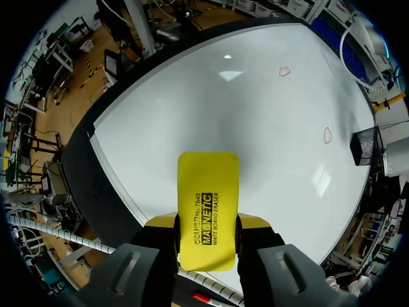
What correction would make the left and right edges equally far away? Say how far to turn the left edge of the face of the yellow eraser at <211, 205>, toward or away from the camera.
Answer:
Turn it away from the camera by 3°
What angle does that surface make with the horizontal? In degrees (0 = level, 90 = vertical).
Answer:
5°
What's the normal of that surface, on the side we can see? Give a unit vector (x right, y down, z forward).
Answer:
(0.01, -0.21, -0.98)
